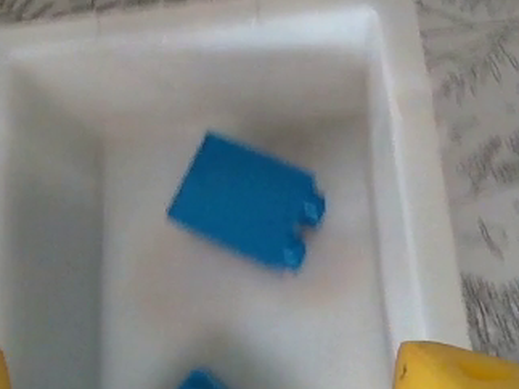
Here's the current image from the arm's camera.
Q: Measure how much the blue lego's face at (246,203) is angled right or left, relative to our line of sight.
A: 7 degrees left
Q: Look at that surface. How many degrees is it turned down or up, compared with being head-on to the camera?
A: 10 degrees up
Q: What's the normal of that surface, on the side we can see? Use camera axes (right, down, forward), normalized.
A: x=-0.09, y=-0.18, z=-0.98
